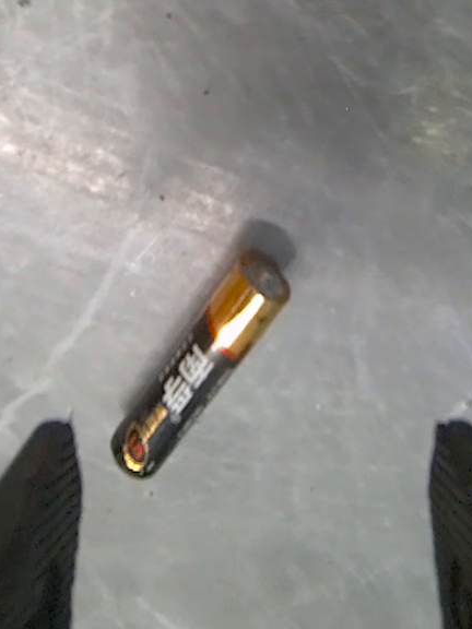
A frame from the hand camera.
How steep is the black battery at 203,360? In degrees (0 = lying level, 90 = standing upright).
2°
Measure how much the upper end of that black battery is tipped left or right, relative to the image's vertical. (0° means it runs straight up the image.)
right by 36°
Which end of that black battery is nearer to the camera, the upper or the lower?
upper
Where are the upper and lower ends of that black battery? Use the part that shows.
274,261 and 124,470
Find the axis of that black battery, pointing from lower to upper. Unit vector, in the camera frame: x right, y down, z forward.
(0.54, -0.67, -0.51)
